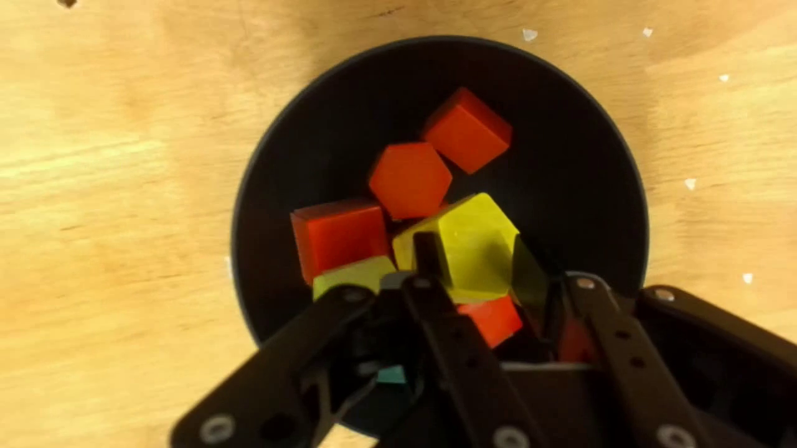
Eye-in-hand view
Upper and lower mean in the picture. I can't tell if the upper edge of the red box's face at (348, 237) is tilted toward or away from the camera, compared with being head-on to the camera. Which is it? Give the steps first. Normal (right, down, forward): (0.36, 0.15, -0.92)
Result: toward the camera
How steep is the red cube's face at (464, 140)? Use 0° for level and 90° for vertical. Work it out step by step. Normal (right, down, forward): (-0.24, 0.72, -0.65)
Up: (0.07, 0.18, -0.98)
Result: 41 degrees
